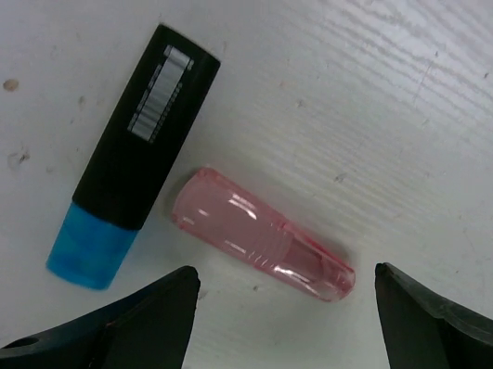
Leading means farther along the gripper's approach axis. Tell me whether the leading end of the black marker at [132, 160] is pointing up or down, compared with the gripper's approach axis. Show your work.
Ends: upper [192, 42]; lower [72, 282]
Axis, lower to upper (right, down, forward): [0.50, -0.85, -0.17]
Fingers: [0.09, -0.69, 0.72]
Result: up
